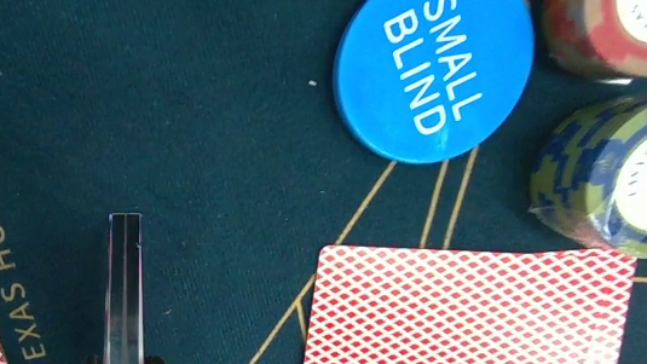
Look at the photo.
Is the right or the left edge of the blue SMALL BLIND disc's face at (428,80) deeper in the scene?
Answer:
The right edge
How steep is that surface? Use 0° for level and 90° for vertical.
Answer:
1°
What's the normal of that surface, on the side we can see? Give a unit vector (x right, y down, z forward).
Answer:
[0.25, 0.12, -0.96]
